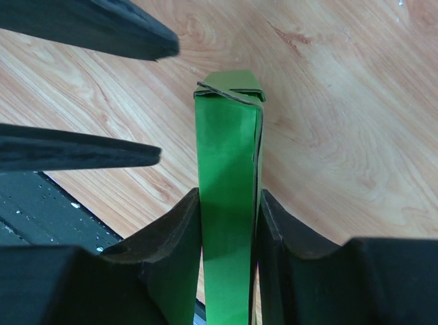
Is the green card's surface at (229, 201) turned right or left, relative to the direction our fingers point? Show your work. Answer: Normal (right, down, forward): x=-0.24, y=0.41, z=-0.88
Fingers: x=0.03, y=-0.77, z=0.64
Result: Left
